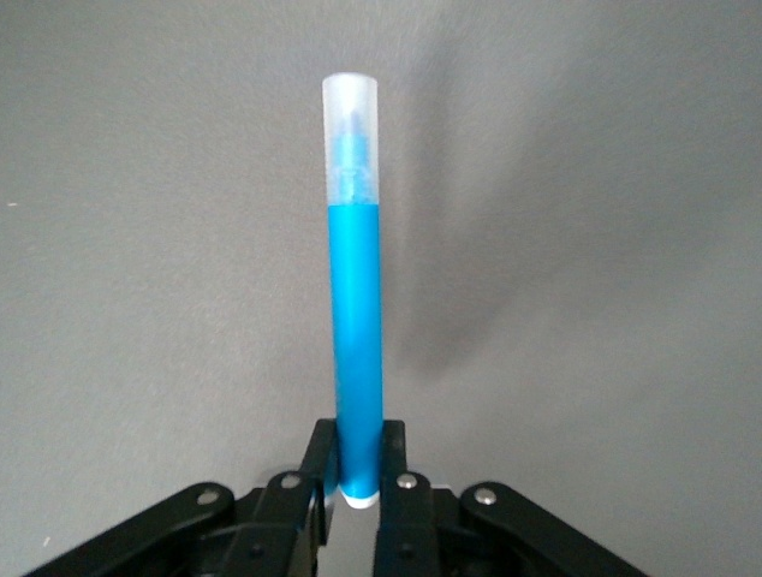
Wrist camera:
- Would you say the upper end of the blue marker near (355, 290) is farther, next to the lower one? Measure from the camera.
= no
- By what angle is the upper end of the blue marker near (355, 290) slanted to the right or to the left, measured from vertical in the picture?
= to the left by 2 degrees
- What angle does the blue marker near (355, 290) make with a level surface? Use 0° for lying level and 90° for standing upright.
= 2 degrees
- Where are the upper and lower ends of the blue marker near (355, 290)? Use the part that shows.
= (349, 73) and (363, 507)
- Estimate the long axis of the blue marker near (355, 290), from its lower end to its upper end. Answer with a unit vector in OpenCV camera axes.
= (-0.02, -0.99, -0.17)
